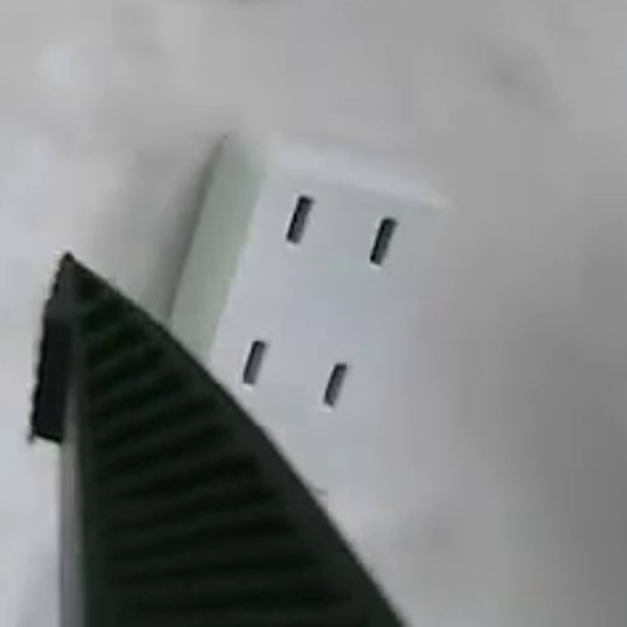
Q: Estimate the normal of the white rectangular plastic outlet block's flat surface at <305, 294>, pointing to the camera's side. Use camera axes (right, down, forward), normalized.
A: (0.30, 0.49, -0.82)
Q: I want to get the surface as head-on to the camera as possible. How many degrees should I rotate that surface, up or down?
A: turn it 30 degrees up
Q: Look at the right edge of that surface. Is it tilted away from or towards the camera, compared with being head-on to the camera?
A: away
